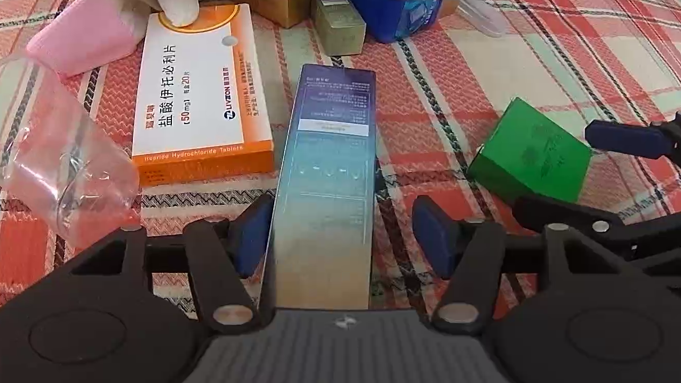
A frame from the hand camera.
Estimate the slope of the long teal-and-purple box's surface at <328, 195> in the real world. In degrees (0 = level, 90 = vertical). 5°
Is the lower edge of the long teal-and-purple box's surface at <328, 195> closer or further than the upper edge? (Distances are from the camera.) closer
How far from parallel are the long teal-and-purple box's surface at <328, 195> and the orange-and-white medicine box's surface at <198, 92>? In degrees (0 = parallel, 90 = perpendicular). 5°
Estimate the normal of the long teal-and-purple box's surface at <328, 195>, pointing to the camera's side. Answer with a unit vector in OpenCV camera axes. x=0.07, y=-0.49, z=-0.87
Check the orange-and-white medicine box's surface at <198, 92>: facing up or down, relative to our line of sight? up
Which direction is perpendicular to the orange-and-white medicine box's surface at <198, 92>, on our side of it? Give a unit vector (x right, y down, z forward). x=0.15, y=-0.47, z=-0.87
